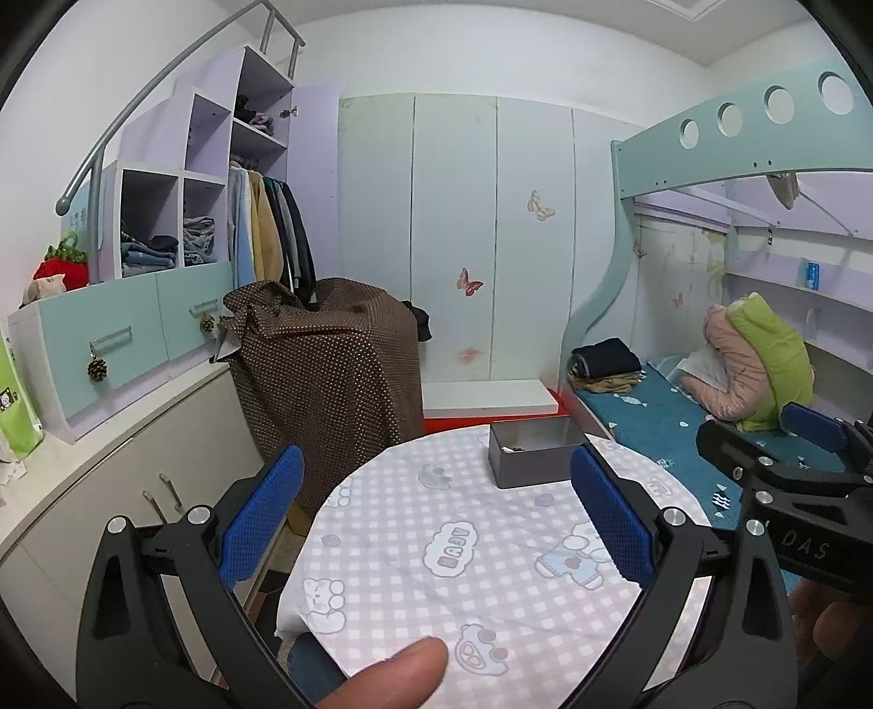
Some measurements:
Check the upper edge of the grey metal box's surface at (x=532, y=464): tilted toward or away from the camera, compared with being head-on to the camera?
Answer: Toward.
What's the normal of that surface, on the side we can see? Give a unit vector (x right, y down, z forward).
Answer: x=0.05, y=0.30, z=-0.95
